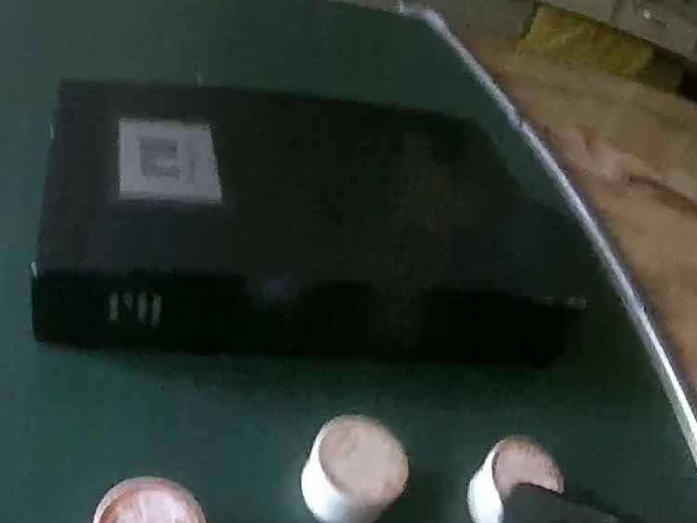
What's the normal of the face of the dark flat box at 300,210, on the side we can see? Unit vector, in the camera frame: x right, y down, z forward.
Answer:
[0.28, -0.72, -0.64]
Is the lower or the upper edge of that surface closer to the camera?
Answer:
Lower.
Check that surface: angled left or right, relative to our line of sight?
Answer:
Right.
